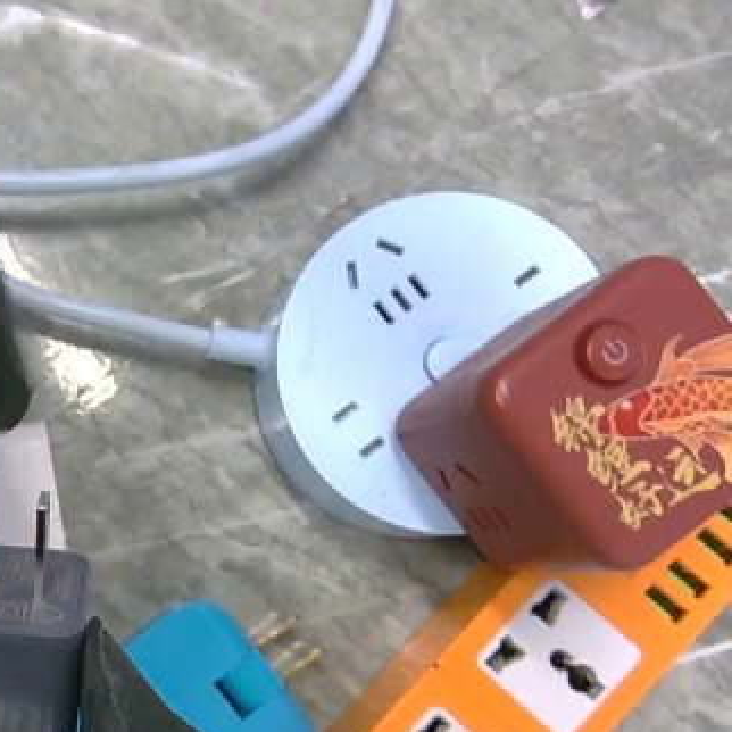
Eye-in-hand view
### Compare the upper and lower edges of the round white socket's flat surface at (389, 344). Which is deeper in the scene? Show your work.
Normal (right, down, forward): x=0.30, y=-0.20, z=-0.93
Result: upper

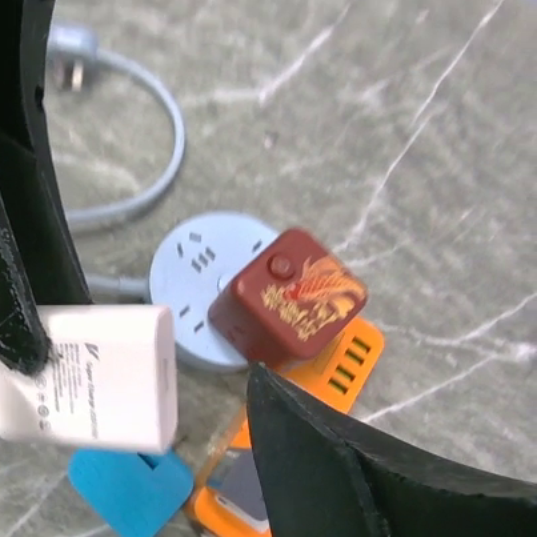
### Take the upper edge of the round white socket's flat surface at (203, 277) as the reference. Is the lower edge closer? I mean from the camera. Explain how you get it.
Normal (right, down, forward): x=0.31, y=-0.36, z=-0.88
Result: yes

